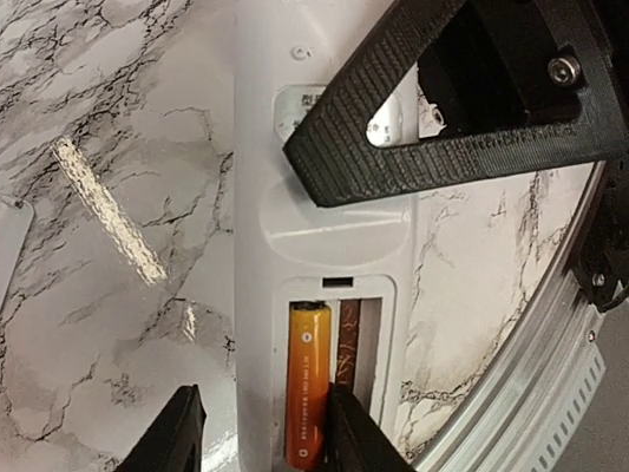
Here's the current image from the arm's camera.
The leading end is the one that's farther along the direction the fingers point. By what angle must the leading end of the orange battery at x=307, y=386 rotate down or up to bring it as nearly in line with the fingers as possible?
Turn it down by 67 degrees

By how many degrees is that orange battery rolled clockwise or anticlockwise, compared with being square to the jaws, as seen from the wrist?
Clockwise by 1 degree

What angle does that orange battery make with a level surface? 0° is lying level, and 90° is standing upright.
15 degrees

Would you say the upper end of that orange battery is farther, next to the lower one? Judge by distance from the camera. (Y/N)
N

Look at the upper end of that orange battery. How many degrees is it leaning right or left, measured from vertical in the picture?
Right by 2 degrees

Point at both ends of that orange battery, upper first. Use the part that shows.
x=309, y=302 and x=303, y=471

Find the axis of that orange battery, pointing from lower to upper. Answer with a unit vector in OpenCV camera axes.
x=0.00, y=-0.99, z=-0.11

